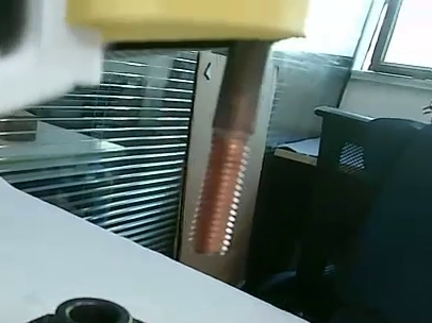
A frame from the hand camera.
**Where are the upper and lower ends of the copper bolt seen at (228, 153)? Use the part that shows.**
(252, 40) and (206, 254)

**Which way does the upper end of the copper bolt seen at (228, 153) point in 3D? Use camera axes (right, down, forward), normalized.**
(0.18, -0.98, 0.02)

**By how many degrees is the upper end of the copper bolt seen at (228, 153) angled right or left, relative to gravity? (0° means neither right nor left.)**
1° left

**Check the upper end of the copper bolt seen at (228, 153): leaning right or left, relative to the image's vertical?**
right

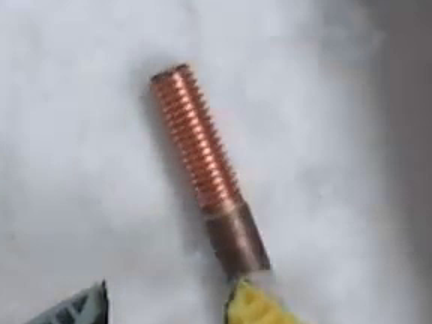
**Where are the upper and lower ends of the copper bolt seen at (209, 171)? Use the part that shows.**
(169, 69) and (249, 275)

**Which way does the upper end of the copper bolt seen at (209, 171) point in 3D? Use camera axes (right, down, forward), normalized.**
(-0.36, -0.92, -0.15)

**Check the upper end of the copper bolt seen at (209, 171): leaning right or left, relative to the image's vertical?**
left

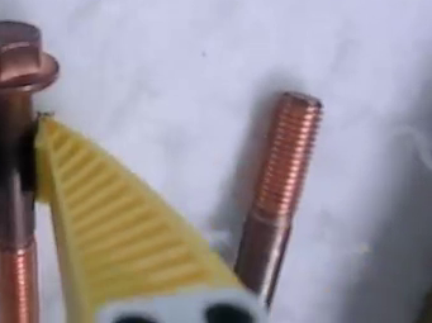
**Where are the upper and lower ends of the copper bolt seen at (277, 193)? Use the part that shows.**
(305, 94) and (247, 297)

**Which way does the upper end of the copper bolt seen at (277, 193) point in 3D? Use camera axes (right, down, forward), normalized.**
(0.28, -0.93, -0.24)

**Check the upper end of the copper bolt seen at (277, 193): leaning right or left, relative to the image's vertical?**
right

